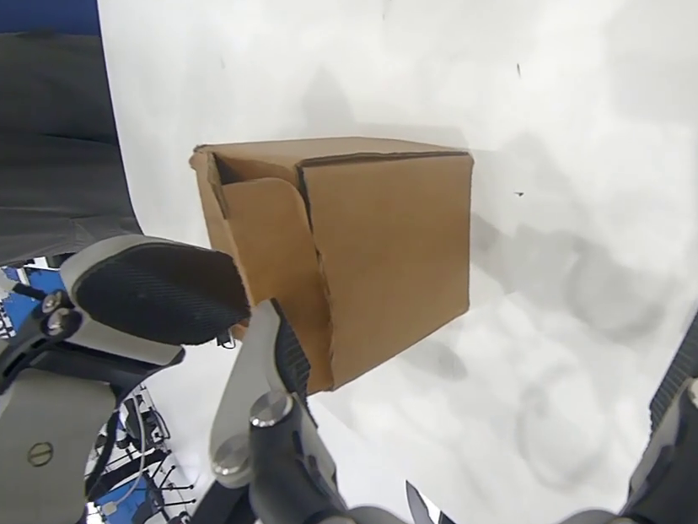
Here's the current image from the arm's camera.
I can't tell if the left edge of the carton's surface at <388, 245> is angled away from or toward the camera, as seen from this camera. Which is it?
Toward
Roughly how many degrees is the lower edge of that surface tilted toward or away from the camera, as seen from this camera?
11° away
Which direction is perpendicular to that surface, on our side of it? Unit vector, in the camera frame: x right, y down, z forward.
(0.61, 0.16, -0.77)
